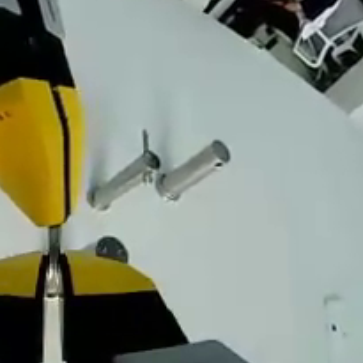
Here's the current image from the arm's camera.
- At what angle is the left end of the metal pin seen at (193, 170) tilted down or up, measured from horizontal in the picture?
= down by 35 deg
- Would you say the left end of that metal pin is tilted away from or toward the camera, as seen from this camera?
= away from the camera
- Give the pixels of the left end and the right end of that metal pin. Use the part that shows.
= (159, 194) and (226, 146)
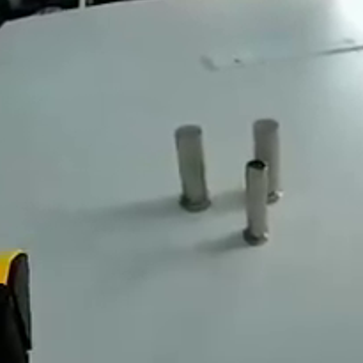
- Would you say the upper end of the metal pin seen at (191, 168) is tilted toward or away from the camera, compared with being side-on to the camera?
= toward the camera
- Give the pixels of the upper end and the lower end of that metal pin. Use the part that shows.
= (187, 126) and (196, 211)
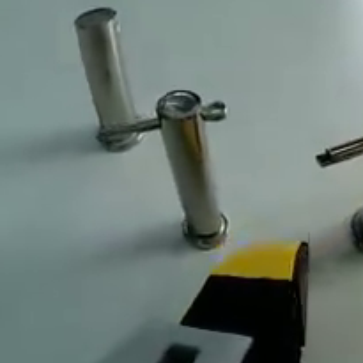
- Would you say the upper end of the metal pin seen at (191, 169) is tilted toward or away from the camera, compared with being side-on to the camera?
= toward the camera
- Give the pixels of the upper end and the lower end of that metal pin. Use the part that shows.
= (175, 90) and (212, 247)
